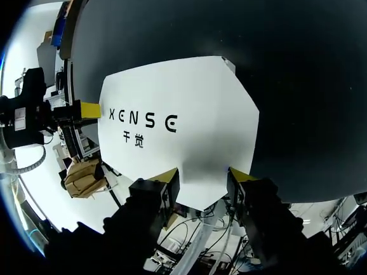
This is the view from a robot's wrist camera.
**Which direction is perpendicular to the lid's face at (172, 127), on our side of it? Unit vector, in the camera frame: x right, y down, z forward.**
x=-0.50, y=0.15, z=-0.85

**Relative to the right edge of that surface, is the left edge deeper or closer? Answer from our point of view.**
Deeper.

